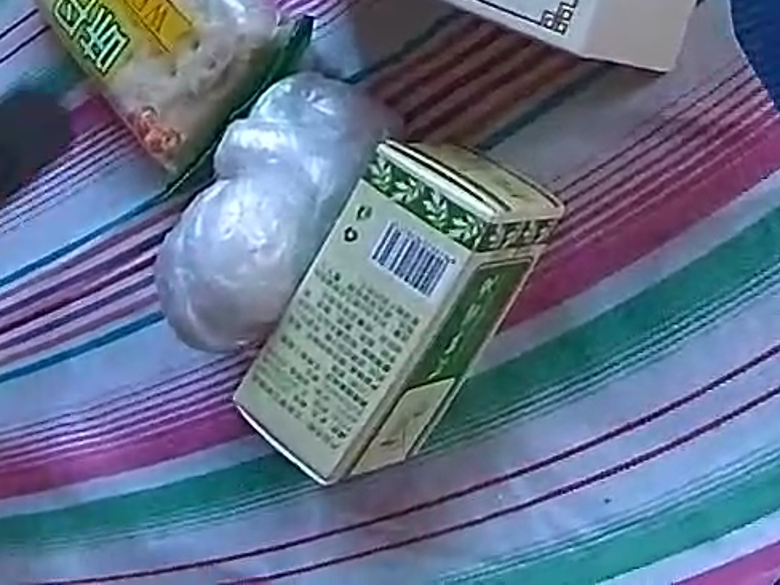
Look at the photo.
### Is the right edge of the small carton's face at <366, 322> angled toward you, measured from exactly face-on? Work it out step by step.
Normal (right, down, forward): [-0.55, 0.08, -0.83]
Result: yes

